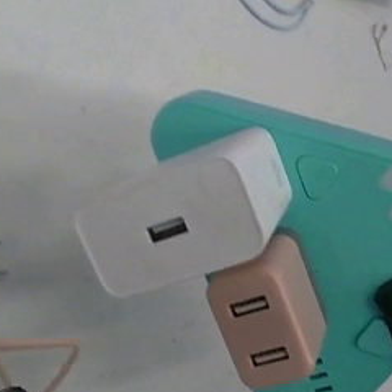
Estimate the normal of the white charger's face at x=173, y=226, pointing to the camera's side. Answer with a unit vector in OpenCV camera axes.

(-0.19, 0.31, -0.93)

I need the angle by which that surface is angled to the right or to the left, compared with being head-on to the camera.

To the left by 14°

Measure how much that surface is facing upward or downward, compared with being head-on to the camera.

Downward by 21°

